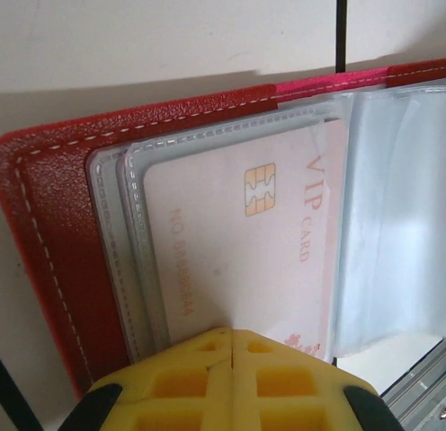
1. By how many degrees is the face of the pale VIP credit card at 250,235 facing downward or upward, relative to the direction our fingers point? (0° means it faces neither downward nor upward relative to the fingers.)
up by 4°
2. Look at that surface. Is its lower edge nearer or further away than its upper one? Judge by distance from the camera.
further away
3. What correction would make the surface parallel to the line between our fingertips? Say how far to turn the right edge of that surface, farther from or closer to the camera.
turn it closer to the camera by 33°
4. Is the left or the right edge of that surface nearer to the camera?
left
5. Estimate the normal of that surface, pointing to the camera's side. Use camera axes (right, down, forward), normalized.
[0.54, 0.31, -0.78]
